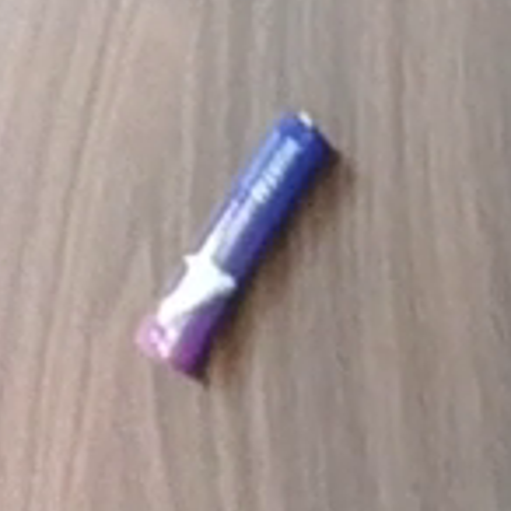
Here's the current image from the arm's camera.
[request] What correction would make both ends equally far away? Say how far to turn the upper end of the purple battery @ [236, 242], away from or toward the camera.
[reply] Turn it toward the camera by 2°
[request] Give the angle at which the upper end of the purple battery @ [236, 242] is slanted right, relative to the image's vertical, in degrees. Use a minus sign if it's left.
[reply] 33
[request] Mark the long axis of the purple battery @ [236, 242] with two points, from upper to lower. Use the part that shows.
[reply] [315, 124] and [161, 363]
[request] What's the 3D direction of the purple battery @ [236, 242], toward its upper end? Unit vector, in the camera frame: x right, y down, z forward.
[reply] [0.56, -0.83, 0.04]
